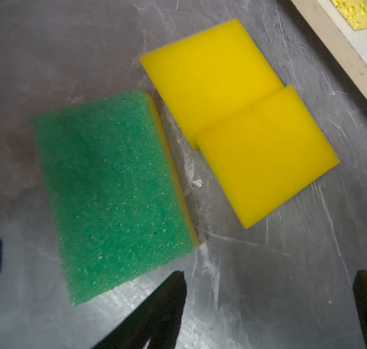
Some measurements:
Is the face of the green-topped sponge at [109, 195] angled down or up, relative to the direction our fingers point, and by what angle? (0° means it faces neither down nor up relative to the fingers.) Up by 41 degrees.
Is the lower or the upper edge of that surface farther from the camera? Upper.
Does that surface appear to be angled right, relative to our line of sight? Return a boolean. False
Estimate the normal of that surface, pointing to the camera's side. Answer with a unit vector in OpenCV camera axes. (-0.22, -0.21, -0.95)
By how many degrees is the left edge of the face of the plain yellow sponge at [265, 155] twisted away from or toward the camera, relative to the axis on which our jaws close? Toward by 9 degrees.
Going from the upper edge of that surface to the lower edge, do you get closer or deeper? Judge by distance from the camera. Closer.
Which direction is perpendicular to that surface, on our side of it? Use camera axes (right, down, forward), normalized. (-0.24, -0.22, -0.95)
